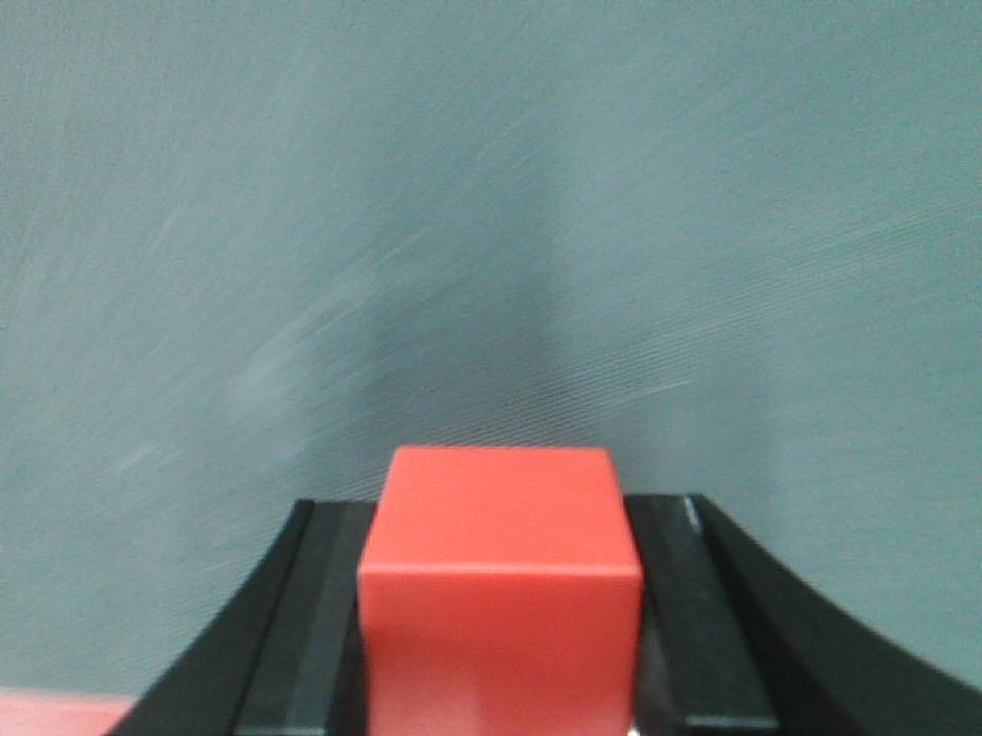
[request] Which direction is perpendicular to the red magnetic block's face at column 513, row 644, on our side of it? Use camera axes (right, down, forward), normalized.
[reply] x=0.00, y=0.42, z=-0.91
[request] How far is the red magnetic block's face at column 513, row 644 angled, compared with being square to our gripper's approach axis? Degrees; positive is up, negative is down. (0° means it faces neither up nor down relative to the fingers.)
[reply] -2
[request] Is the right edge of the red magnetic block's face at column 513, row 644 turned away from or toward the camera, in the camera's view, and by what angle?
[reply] 2° away
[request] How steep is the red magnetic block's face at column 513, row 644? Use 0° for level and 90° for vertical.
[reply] 34°
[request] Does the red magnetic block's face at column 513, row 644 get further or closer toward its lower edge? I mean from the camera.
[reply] further
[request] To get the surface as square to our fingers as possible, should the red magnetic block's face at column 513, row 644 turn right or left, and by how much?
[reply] 0°
